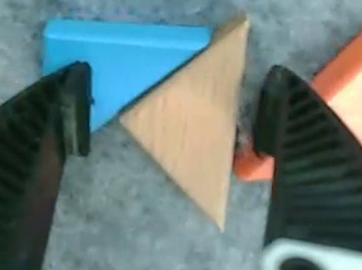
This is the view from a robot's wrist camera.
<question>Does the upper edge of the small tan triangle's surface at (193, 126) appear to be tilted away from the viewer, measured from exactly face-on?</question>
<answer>no</answer>
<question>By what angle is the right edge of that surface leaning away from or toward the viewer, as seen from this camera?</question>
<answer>away by 5 degrees</answer>
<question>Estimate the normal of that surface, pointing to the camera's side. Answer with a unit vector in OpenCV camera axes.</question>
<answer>x=0.05, y=0.52, z=-0.85</answer>
